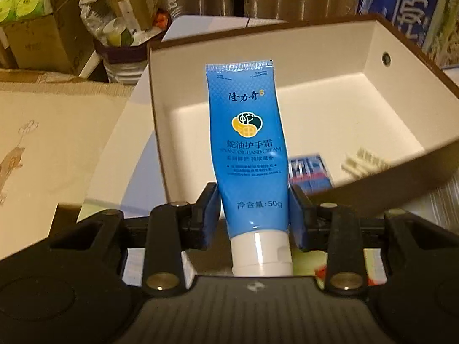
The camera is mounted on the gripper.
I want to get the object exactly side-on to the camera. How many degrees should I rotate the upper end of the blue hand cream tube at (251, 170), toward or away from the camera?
turn it 22 degrees toward the camera
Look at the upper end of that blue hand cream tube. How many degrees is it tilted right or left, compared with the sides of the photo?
6 degrees left
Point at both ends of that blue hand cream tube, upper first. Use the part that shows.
(241, 61) and (262, 278)
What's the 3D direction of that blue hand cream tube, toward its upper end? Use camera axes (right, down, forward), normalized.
x=-0.06, y=-0.94, z=0.33
